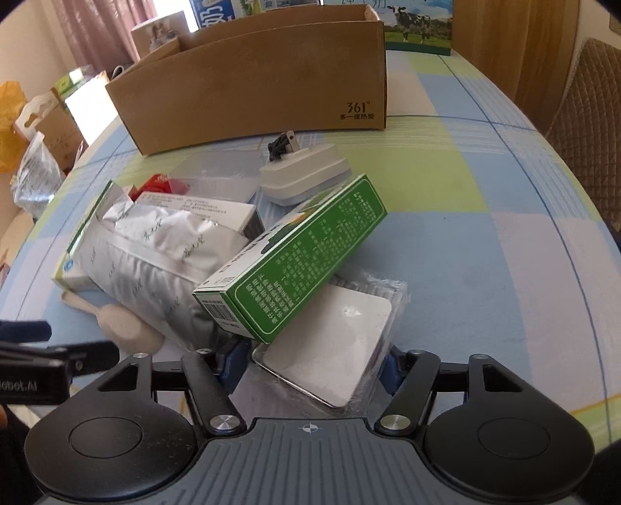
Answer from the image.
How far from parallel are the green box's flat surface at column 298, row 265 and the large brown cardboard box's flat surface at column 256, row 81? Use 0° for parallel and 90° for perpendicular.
72°
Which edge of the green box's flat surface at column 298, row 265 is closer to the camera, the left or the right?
the left edge
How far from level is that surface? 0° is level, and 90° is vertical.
47°
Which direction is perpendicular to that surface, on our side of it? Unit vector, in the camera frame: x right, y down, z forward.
[0.54, -0.12, -0.83]
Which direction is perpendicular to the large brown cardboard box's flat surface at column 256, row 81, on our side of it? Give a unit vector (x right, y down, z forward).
[-0.06, 0.84, -0.54]
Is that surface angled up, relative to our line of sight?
no
